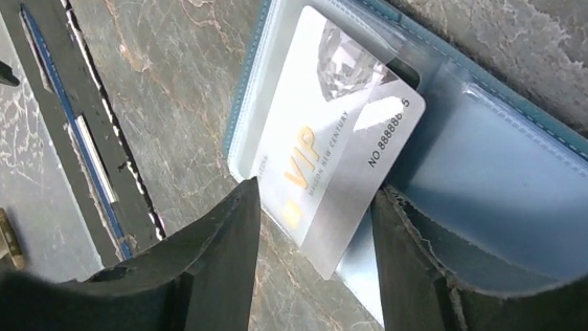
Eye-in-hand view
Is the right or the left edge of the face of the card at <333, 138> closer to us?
the right edge
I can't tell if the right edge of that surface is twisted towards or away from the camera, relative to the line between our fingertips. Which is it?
towards the camera
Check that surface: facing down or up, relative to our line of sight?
down
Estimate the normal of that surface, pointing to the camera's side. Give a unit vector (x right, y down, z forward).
(-0.73, 0.26, -0.64)
